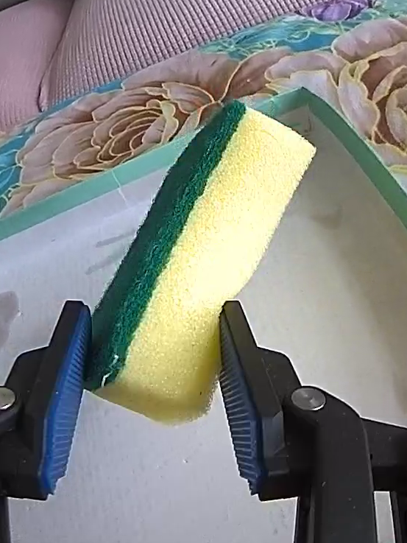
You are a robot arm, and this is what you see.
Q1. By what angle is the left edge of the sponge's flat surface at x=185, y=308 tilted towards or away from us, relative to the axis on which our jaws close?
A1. Towards us by 13°

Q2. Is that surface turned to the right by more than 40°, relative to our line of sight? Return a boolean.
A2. False

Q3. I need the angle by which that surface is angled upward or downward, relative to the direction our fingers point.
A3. Upward by 24°

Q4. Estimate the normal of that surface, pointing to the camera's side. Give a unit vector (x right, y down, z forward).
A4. (0.34, 0.01, -0.94)

